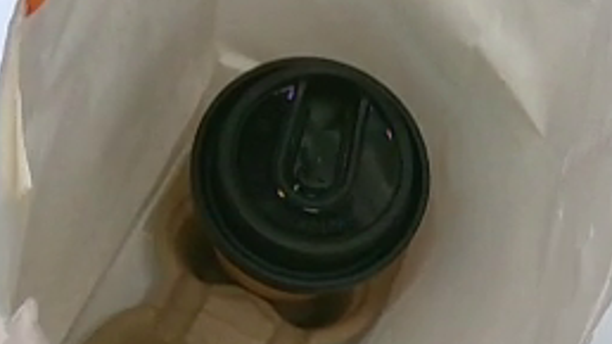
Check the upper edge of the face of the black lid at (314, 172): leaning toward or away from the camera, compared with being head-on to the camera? away
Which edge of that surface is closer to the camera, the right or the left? left
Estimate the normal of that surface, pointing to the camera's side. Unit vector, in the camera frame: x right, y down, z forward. x=0.16, y=-0.31, z=-0.94
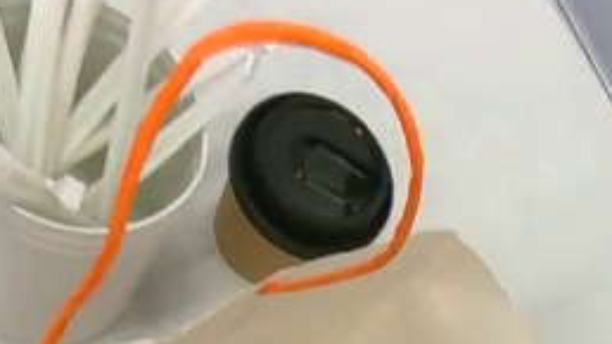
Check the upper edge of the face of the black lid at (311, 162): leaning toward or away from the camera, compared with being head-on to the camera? away
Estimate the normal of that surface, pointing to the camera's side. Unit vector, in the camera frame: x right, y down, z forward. x=0.33, y=-0.46, z=-0.82
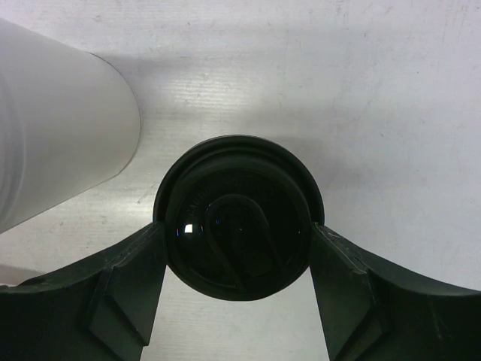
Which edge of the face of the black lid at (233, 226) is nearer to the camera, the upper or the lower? upper
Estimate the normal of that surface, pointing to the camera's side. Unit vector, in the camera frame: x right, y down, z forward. x=0.01, y=0.13, z=-0.99
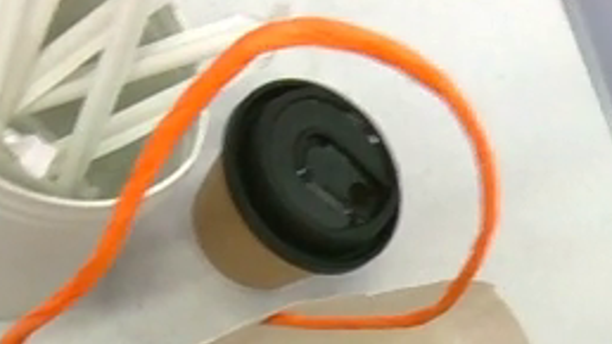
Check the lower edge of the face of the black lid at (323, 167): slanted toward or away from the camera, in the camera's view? toward
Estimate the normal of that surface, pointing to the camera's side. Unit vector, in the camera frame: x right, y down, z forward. x=0.43, y=-0.39, z=-0.82
